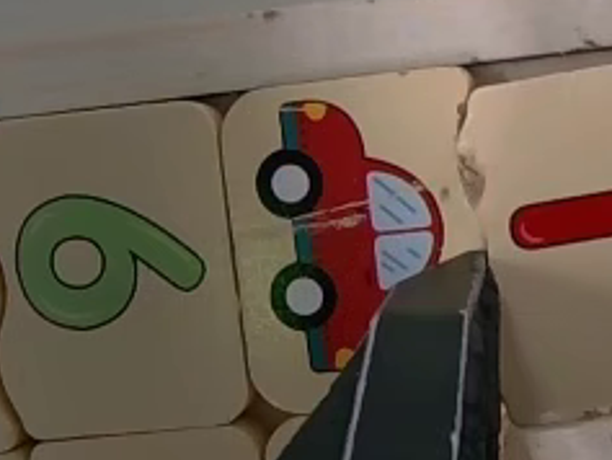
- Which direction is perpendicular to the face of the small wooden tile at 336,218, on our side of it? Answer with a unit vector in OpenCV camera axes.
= [-0.28, 0.07, -0.96]
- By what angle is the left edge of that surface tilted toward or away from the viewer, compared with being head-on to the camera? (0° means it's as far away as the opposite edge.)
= 15° away
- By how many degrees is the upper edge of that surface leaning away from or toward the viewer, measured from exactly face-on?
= 4° toward
